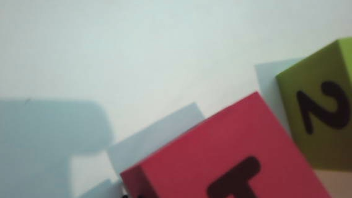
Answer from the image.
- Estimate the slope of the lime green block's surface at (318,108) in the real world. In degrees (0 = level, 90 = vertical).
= 89°.
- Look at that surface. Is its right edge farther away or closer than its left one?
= Closer.
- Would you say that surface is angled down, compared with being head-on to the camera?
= Yes.
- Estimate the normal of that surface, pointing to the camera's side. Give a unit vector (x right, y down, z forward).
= (-0.97, 0.15, -0.17)
